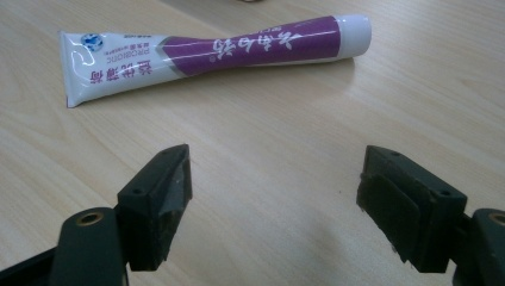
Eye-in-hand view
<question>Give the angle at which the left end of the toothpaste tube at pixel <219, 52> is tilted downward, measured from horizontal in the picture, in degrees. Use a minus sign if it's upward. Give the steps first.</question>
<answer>Ends: left <55, 73>; right <371, 35>
Result: 7</answer>
